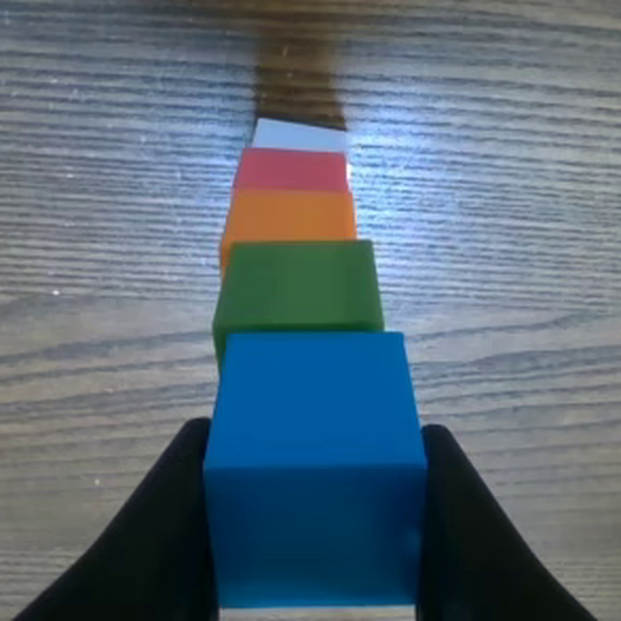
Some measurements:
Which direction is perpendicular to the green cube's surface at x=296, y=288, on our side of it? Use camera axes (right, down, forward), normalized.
(0.01, -0.76, -0.65)
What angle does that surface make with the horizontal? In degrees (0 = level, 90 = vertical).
82 degrees.
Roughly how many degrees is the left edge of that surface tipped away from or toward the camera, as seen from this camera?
0 degrees.
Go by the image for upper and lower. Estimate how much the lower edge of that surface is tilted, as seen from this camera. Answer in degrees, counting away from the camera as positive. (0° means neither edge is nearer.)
-51
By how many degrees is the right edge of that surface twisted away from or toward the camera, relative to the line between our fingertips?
0 degrees.
